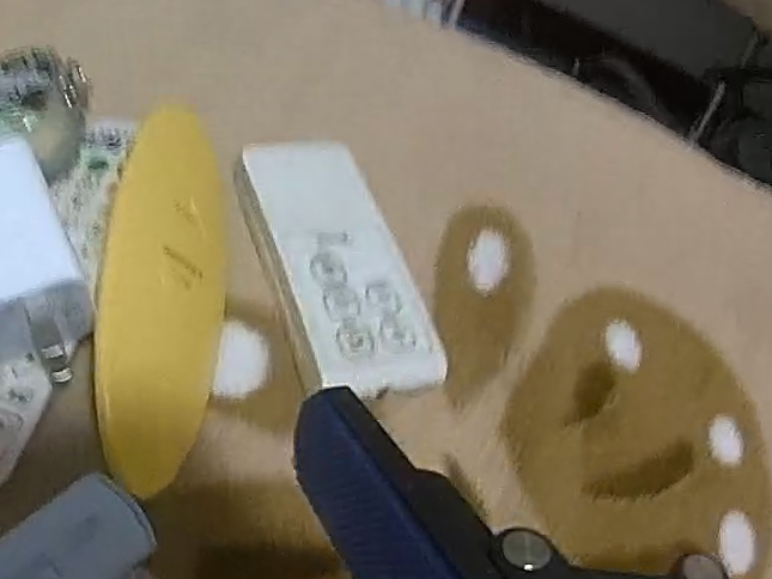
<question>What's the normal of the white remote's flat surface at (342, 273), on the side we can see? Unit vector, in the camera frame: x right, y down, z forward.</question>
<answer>x=0.36, y=-0.60, z=-0.72</answer>
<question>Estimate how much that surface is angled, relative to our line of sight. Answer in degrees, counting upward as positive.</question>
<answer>41</answer>
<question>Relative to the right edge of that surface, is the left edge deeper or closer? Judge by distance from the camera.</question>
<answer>closer</answer>
